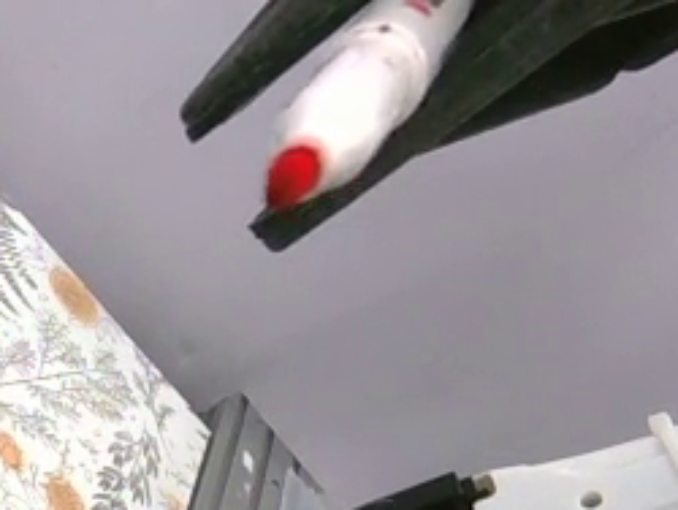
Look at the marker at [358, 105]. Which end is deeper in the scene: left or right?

The right end

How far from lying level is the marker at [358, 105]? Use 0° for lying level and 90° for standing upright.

12 degrees

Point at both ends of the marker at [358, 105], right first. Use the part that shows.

[471, 2] and [258, 196]

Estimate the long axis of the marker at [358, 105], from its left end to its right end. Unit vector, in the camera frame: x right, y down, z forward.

x=0.26, y=-0.31, z=0.91

